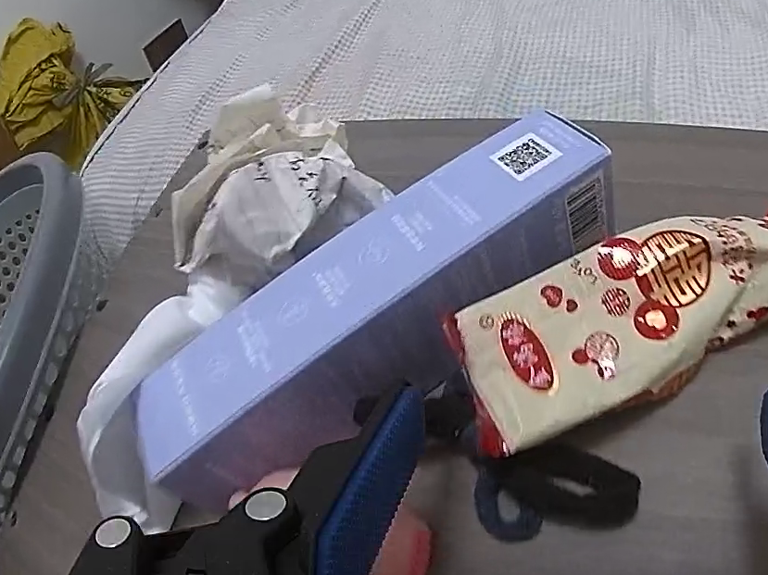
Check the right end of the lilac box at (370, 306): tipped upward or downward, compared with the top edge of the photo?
Up.
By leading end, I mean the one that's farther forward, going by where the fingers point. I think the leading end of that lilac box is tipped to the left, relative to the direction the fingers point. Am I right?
No.
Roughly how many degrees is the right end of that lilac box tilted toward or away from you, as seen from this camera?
Away by 2°.
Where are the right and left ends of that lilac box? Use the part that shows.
(601, 140) and (155, 482)
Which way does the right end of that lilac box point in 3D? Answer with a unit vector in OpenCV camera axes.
x=0.80, y=-0.59, z=0.06
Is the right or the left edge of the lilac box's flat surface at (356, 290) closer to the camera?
Right.
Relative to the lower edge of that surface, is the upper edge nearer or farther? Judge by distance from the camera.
Farther.
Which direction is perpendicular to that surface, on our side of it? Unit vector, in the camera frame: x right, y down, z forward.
x=-0.34, y=-0.57, z=-0.75
